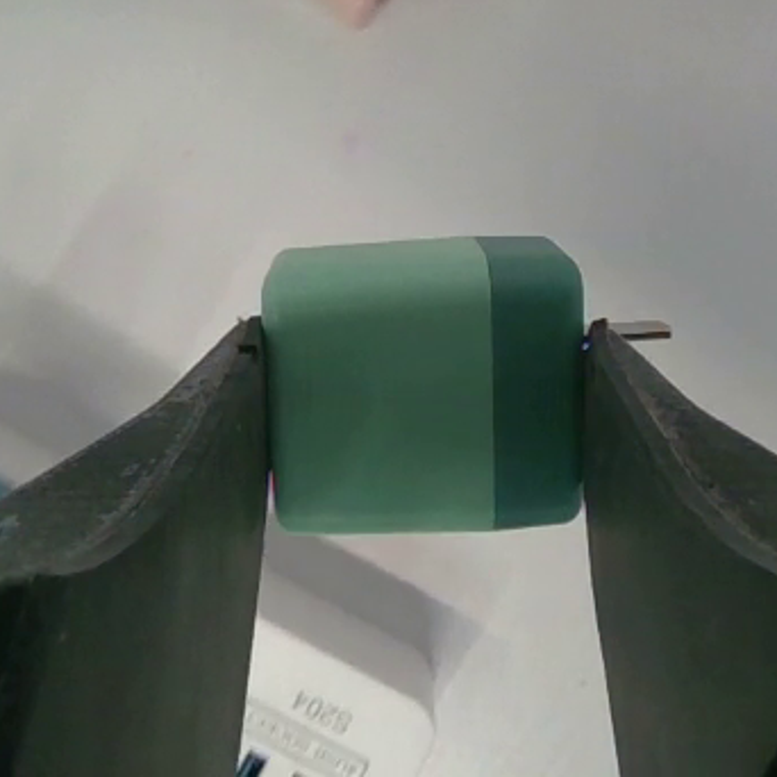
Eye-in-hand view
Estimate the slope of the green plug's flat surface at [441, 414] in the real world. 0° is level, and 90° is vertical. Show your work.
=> Normal (right, down, forward): (0.00, 0.32, -0.95)
Up: (0.00, 0.14, -0.99)
Result: 11 degrees.
